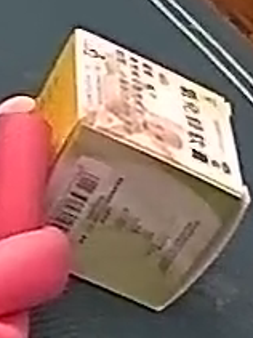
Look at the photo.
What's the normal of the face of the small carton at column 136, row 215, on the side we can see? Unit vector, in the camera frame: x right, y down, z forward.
x=0.05, y=0.58, z=-0.81

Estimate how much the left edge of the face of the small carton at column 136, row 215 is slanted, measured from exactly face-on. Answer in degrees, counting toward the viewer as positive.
4

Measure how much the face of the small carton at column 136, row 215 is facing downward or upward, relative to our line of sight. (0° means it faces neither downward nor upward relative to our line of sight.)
downward by 38 degrees

